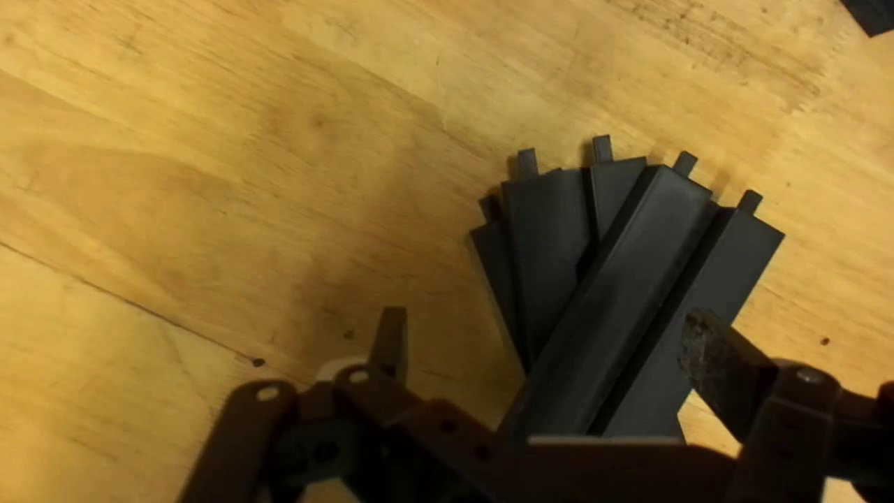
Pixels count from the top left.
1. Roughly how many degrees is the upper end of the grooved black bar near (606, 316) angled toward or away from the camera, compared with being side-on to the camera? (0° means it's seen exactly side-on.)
5 deg toward
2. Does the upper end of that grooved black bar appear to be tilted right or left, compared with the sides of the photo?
right
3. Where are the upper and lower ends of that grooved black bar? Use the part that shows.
(685, 175) and (529, 454)
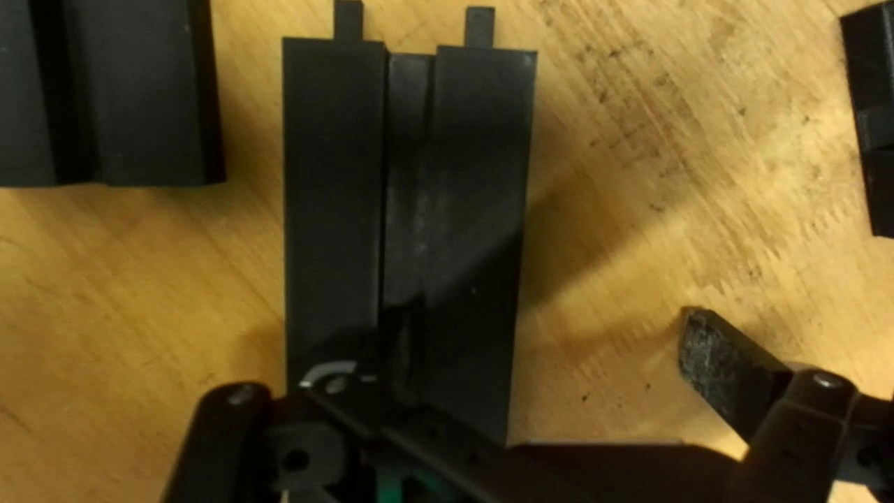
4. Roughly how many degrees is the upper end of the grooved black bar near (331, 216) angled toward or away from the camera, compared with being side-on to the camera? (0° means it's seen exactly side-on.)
7 deg toward
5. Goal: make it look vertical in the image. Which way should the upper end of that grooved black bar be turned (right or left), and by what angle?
turn it 1 deg left
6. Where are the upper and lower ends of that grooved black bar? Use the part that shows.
(335, 37) and (326, 387)
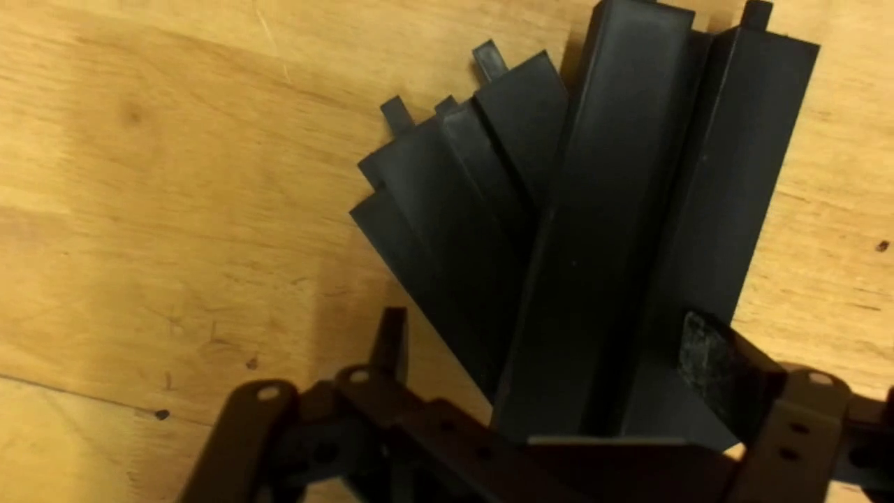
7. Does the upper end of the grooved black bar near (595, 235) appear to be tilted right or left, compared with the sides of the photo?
right
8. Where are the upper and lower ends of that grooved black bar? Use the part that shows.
(662, 3) and (534, 446)
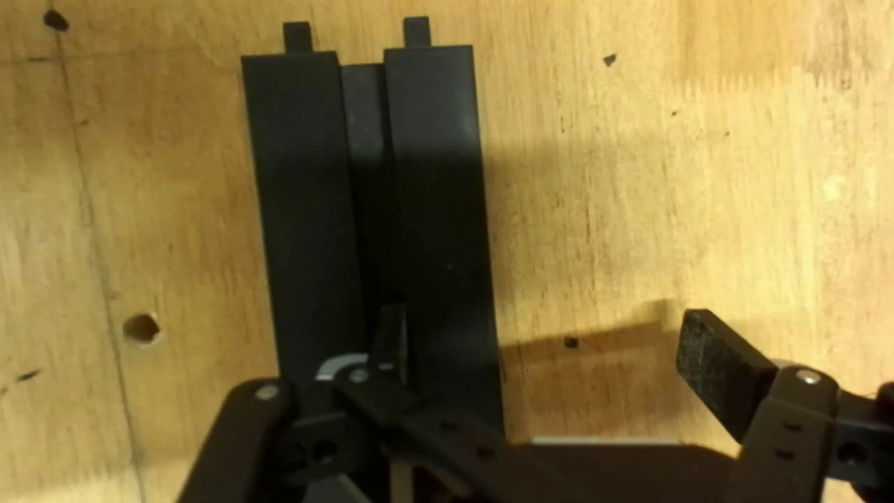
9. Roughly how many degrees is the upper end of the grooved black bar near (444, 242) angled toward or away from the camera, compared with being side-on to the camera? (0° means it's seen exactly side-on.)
4 deg toward
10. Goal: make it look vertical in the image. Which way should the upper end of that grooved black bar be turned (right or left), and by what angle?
turn it 5 deg right
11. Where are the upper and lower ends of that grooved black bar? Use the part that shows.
(427, 46) and (460, 434)
